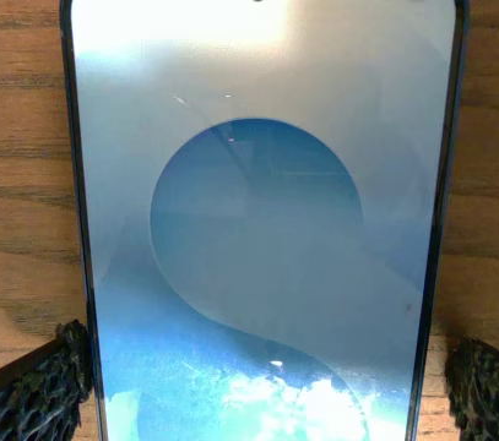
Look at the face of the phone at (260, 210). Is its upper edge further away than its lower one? No.
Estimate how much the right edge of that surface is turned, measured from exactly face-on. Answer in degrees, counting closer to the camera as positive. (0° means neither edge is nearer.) 2
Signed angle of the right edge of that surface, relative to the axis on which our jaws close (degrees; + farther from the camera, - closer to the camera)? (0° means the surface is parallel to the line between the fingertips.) 0
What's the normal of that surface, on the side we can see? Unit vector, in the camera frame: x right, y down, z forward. (-0.06, 0.21, -0.98)
